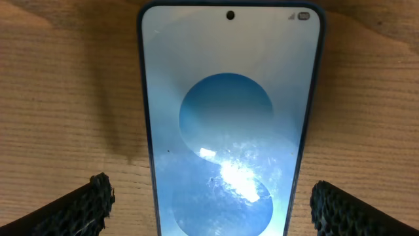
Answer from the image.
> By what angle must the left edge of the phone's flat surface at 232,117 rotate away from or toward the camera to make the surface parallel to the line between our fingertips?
Turn it 1 degree toward the camera
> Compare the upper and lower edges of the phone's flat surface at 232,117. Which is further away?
Lower
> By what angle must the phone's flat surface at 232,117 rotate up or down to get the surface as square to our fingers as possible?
Turn it 5 degrees down
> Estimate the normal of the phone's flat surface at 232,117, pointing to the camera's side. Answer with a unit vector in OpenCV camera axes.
x=-0.03, y=0.35, z=-0.93
